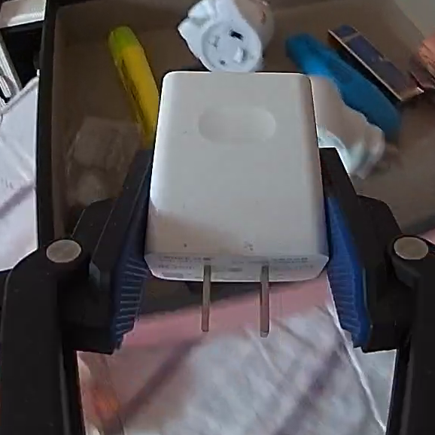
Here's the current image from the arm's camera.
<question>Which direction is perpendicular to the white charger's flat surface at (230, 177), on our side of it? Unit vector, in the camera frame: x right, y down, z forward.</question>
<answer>x=-0.04, y=-0.35, z=-0.94</answer>
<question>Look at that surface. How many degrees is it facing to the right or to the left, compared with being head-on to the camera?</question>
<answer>1° to the left</answer>
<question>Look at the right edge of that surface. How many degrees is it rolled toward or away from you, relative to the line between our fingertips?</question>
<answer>1° toward me</answer>
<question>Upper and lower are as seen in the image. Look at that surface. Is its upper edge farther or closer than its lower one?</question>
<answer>Farther</answer>
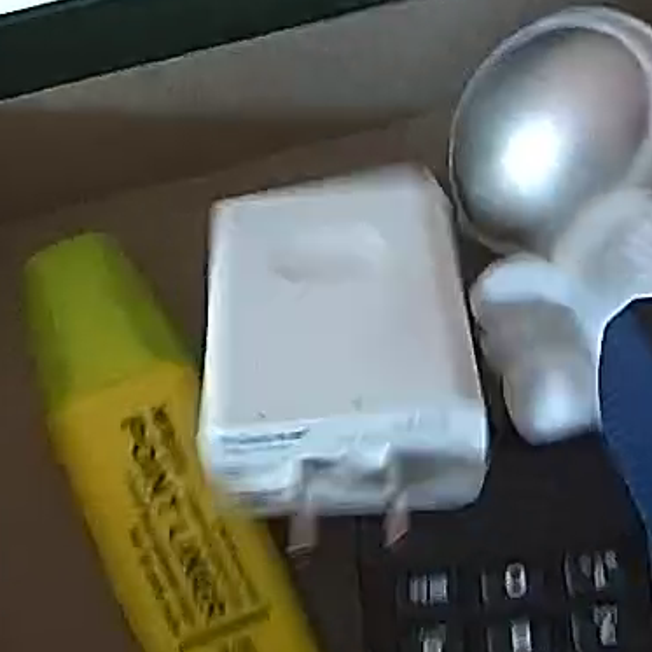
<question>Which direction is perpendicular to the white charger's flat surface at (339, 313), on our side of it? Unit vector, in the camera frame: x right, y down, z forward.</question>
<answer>x=-0.12, y=-0.56, z=-0.82</answer>
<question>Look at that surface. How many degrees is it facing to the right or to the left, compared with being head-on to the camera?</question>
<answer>8° to the left</answer>
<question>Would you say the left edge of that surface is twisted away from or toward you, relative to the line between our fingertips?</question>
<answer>Away from me</answer>
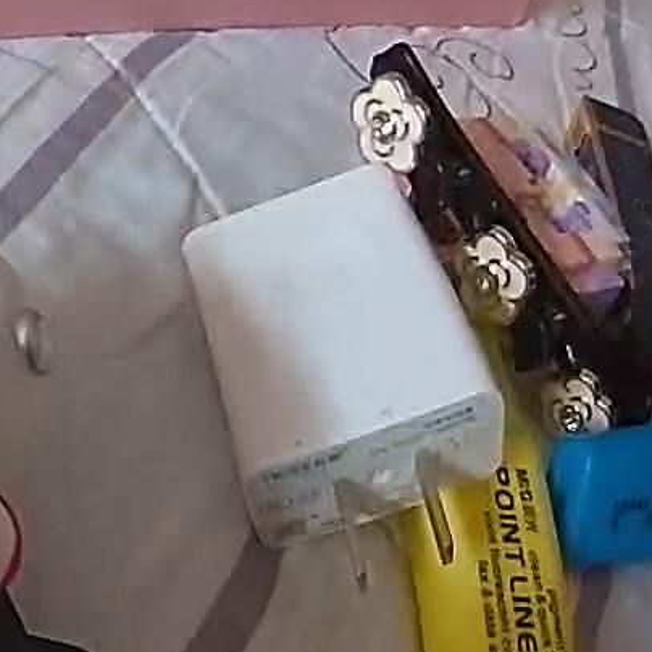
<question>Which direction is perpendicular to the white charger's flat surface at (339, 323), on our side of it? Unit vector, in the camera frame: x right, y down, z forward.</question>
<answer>x=-0.13, y=-0.62, z=-0.77</answer>
